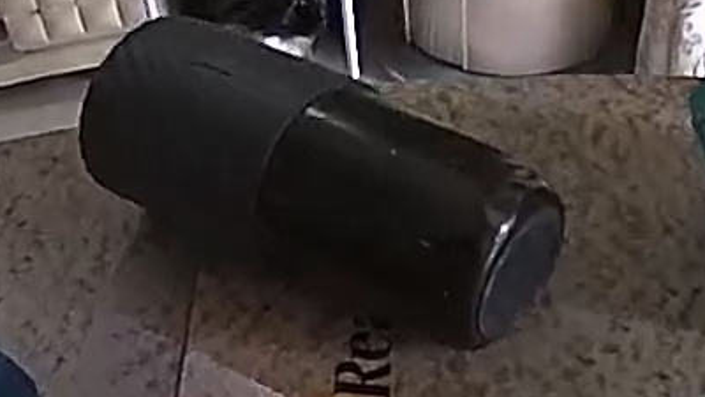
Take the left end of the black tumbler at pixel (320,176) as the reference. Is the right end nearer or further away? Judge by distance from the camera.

Nearer.

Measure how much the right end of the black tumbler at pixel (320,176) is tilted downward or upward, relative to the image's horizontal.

Downward by 25°.

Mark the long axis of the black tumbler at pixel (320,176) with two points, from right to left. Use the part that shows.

(543,289) and (93,76)

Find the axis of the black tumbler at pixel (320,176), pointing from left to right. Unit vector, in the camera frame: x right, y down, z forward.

(0.80, 0.41, -0.44)

